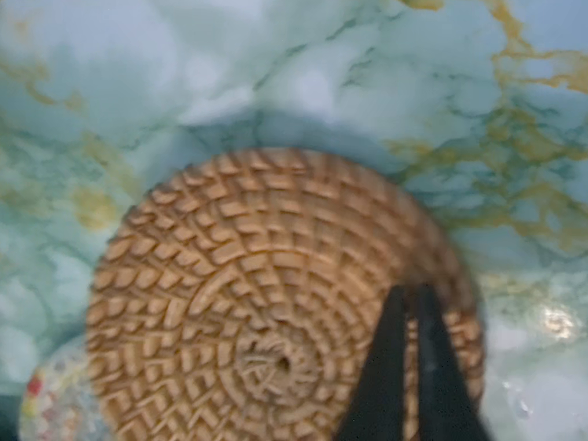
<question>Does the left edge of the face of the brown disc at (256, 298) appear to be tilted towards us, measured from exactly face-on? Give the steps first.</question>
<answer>Normal (right, down, forward): x=-0.32, y=0.42, z=-0.85
Result: no</answer>
